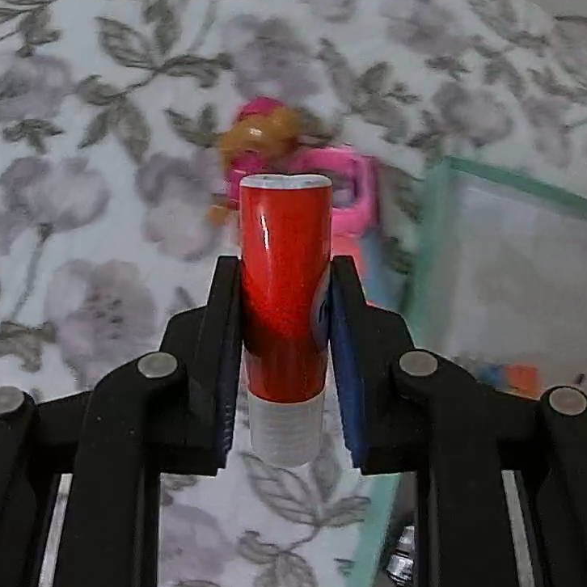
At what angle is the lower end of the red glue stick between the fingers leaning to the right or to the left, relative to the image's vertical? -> right by 1°
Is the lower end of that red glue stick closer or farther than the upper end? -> farther
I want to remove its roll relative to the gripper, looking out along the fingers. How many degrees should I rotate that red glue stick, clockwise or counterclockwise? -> turn it CW by 1°
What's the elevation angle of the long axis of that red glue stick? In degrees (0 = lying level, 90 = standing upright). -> 26°
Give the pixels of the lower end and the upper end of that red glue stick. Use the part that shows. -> column 287, row 466 and column 283, row 174
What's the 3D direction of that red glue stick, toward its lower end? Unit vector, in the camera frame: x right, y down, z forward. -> [0.01, 0.93, 0.37]
